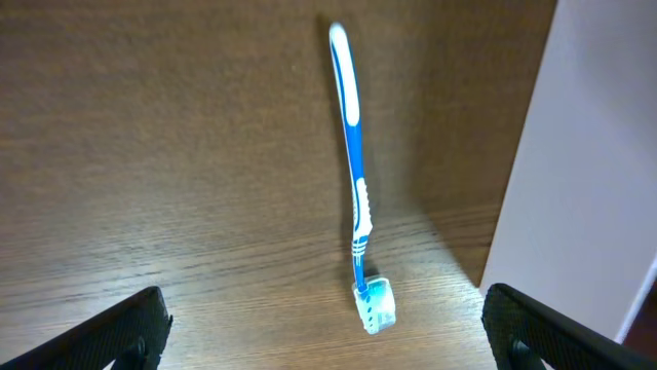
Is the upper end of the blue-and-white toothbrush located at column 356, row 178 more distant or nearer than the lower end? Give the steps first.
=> Ends: upper column 340, row 22; lower column 372, row 333
Axis, lower to upper (right, down, forward): [-0.12, -0.92, -0.36]
Result: nearer
